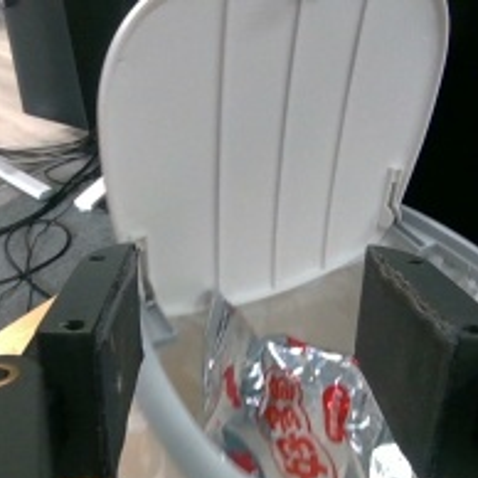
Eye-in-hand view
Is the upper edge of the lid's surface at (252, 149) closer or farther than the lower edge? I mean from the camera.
Closer
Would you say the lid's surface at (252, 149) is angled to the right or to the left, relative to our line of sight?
Right
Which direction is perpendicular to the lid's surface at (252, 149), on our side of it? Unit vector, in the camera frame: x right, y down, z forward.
x=0.54, y=0.48, z=-0.70
